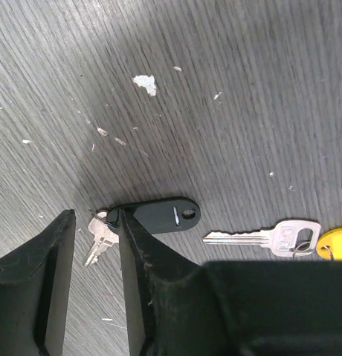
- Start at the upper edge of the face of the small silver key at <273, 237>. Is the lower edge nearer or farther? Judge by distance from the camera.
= Farther.
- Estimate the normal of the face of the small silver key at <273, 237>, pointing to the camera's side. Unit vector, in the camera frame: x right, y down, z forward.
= x=-0.03, y=0.56, z=-0.83
